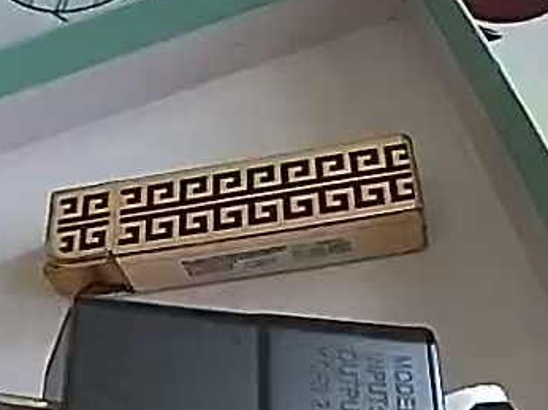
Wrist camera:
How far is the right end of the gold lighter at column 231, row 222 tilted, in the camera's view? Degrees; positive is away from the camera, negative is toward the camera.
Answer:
-10
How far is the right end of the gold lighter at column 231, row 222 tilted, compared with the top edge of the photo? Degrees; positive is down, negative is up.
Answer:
-10
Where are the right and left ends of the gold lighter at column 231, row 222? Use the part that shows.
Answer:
column 420, row 188 and column 42, row 253
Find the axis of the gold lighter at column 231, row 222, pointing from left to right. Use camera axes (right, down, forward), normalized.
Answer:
(0.98, -0.17, -0.12)
